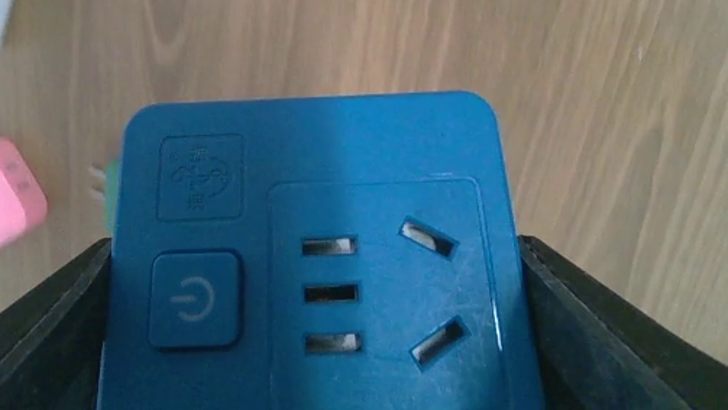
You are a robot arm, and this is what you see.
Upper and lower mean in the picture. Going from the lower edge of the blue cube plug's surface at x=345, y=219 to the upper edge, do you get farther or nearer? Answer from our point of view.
Farther

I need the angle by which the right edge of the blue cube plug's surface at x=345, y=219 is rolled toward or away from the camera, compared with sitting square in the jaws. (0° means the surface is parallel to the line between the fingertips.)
Toward by 1°

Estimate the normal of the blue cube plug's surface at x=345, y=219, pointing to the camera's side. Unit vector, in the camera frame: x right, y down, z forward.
x=0.05, y=-0.17, z=-0.98

